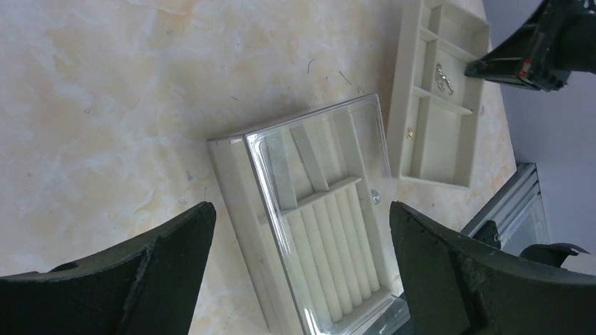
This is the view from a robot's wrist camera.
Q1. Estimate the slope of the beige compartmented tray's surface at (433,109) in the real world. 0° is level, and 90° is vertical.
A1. 4 degrees.

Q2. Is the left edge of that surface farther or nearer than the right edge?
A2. Nearer.

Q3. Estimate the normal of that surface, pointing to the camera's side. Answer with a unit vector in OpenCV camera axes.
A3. (0.46, 0.06, -0.88)

